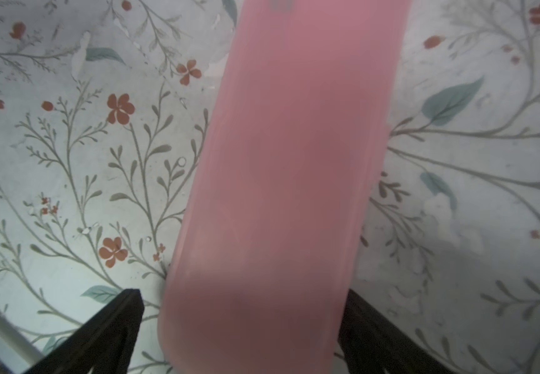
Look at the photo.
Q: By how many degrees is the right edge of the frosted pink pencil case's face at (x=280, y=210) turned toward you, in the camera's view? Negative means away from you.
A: -4
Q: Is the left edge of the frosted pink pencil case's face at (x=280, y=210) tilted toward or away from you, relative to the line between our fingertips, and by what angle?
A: 7 deg away
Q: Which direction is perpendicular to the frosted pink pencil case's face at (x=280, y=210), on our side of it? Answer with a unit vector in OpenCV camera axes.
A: x=0.03, y=-0.11, z=-0.99
